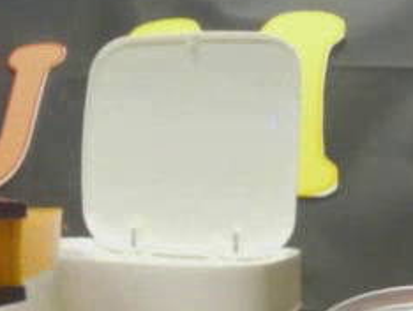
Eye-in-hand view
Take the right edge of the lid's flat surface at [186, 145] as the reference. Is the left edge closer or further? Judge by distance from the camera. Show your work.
Normal (right, down, forward): [-0.29, -0.03, -0.96]
Result: further
